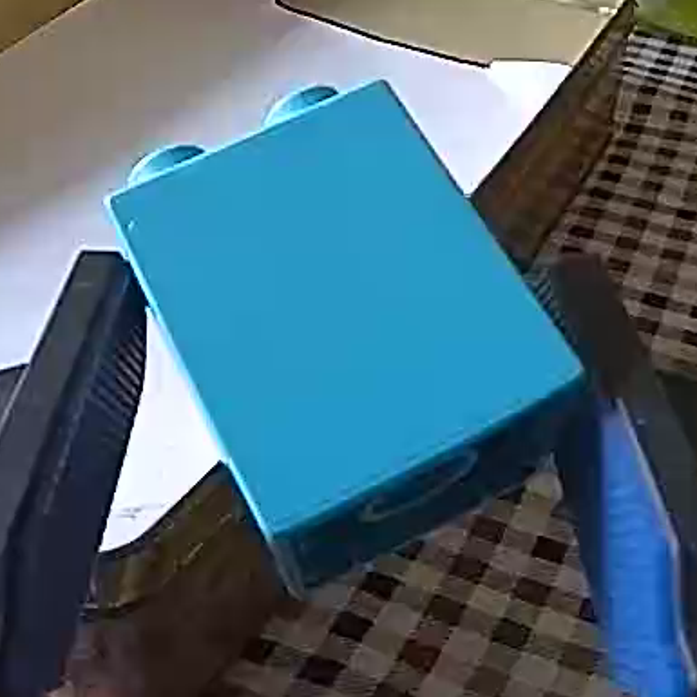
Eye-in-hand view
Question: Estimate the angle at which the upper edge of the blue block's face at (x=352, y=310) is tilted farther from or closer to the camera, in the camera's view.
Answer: farther by 24°

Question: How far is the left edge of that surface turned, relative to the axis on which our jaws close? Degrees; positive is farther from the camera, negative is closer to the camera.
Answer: 2

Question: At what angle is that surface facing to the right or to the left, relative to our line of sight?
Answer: left by 1°

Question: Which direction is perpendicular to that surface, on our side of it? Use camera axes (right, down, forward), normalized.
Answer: (-0.02, -0.38, -0.93)

